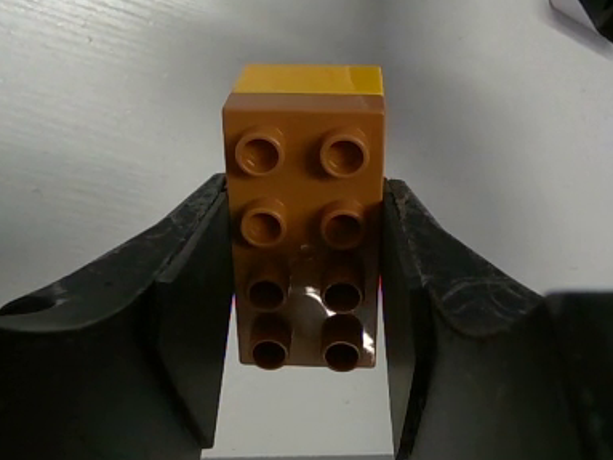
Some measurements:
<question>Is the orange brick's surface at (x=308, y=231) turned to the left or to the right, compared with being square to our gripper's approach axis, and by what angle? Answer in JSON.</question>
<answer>{"direction": "left", "degrees": 1}</answer>
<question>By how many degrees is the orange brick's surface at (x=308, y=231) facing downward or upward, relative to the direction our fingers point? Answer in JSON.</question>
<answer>{"direction": "up", "degrees": 28}</answer>
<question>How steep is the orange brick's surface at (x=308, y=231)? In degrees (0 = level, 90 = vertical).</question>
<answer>36 degrees</answer>
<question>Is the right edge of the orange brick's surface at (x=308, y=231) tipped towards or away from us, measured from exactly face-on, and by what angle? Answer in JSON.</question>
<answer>{"direction": "towards", "degrees": 4}</answer>
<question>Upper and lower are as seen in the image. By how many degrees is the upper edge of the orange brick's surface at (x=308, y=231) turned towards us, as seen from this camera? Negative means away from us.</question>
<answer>33</answer>
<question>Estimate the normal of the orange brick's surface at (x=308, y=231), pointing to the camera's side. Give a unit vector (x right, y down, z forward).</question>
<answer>x=-0.05, y=0.54, z=-0.84</answer>
